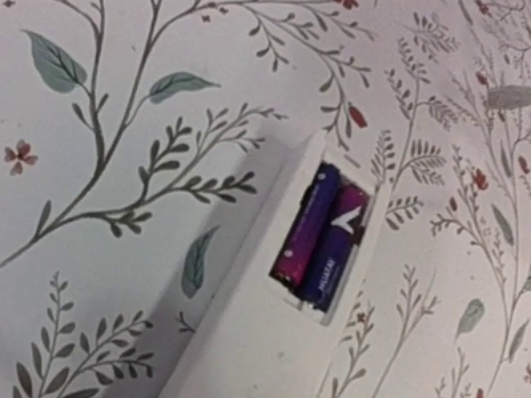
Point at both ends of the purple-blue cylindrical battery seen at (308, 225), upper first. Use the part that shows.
(333, 165) and (281, 284)
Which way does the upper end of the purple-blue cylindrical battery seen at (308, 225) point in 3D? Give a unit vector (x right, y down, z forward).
[0.38, -0.75, 0.55]
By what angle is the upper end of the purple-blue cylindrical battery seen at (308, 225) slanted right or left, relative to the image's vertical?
23° right
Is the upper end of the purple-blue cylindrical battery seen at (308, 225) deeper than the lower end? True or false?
true
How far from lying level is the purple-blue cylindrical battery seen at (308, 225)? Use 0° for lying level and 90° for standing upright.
1°
